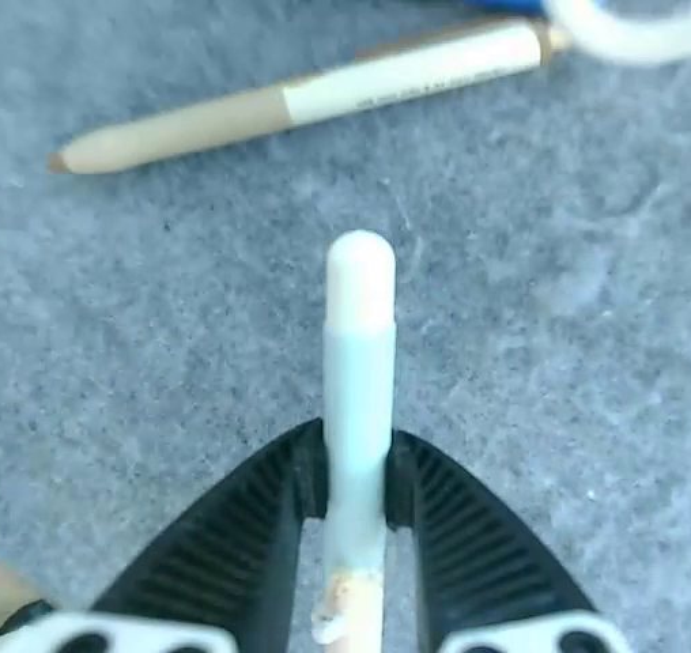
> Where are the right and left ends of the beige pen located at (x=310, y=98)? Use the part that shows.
(x=564, y=27) and (x=49, y=170)
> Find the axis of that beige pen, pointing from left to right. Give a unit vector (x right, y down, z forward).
(0.96, -0.22, -0.19)
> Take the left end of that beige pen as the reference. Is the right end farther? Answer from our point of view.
no
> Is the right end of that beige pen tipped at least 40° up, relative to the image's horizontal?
no
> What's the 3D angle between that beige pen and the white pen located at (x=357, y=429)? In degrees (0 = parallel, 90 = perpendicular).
74°
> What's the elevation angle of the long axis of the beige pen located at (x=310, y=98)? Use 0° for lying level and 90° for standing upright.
1°
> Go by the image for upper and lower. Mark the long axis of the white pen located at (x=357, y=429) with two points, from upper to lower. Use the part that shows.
(x=362, y=231) and (x=352, y=652)
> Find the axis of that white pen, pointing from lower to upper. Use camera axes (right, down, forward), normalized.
(0.02, -0.96, -0.27)
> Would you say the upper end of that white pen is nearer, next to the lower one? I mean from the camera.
yes
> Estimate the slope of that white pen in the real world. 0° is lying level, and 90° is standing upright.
8°
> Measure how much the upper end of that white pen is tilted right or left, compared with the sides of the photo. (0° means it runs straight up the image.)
right by 1°
